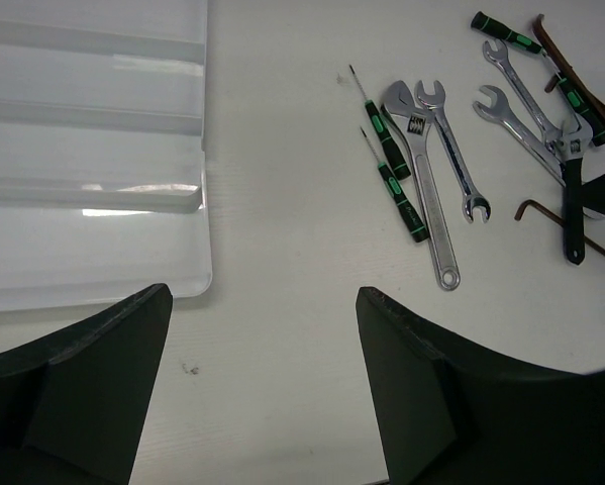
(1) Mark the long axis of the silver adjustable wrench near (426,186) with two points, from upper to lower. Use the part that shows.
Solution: (402,79) and (450,290)
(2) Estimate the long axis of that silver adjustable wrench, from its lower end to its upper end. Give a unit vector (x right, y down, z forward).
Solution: [-0.20, -0.98, 0.06]
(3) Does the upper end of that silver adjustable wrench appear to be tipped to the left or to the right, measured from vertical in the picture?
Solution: left
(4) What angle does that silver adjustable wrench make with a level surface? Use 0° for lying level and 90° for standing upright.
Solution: 2 degrees
